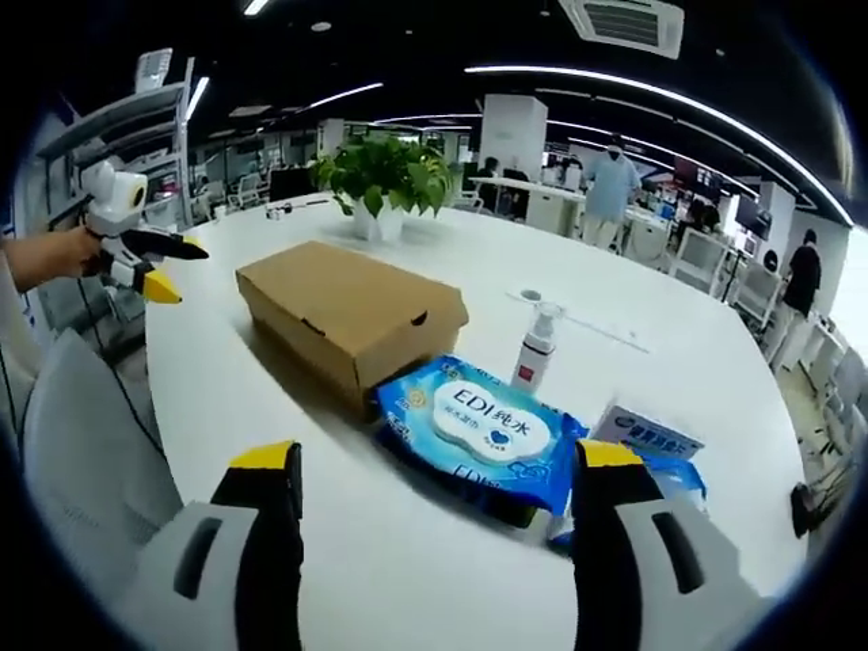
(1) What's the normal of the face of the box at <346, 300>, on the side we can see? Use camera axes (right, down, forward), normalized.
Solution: [0.05, -0.82, -0.57]
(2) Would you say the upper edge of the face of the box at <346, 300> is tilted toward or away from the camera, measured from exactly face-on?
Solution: away from the camera
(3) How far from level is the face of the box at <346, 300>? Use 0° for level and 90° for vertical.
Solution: 0°
